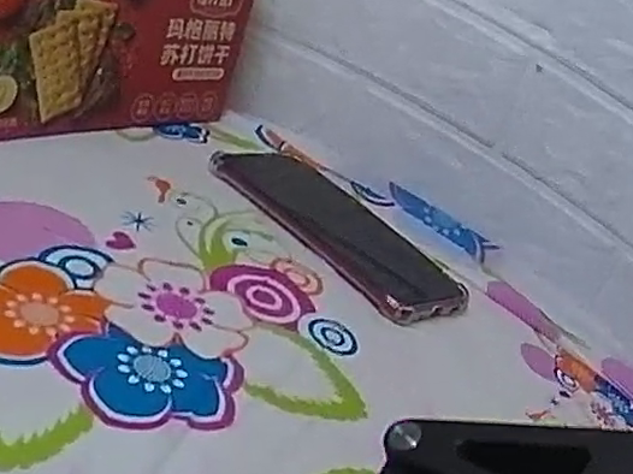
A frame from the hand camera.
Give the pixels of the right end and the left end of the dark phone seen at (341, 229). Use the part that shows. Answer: (454, 322) and (221, 144)
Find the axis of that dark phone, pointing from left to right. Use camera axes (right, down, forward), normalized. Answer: [0.71, 0.52, -0.48]
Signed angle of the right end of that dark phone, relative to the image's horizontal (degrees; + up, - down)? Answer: -37
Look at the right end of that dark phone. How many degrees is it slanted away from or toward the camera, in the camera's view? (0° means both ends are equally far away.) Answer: 28 degrees toward.
